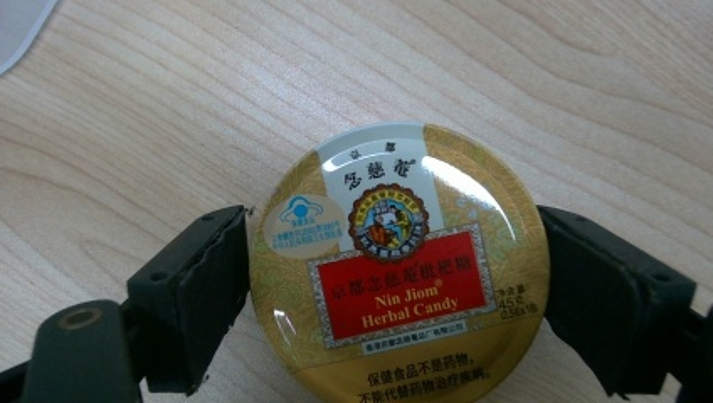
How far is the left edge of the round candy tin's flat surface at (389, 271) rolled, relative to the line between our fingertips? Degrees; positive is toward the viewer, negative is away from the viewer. 0
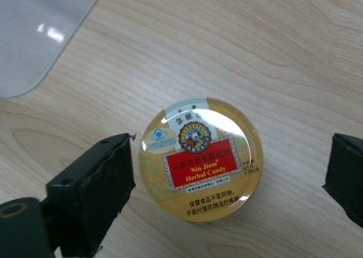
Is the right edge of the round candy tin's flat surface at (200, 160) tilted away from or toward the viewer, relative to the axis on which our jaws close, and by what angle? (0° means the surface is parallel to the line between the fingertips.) 1 degree away from the viewer
